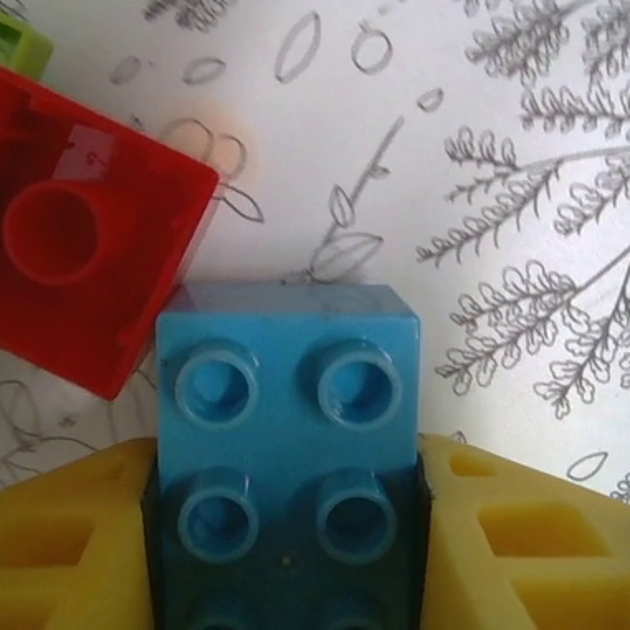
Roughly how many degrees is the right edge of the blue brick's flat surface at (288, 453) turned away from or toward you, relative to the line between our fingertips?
1 degree away from me
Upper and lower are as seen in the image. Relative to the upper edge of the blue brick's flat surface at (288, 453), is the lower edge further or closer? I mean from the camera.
further
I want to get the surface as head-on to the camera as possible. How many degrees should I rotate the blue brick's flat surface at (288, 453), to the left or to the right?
turn it 2 degrees to the left
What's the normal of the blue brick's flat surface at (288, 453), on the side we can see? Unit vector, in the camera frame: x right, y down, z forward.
(0.07, 0.19, -0.98)
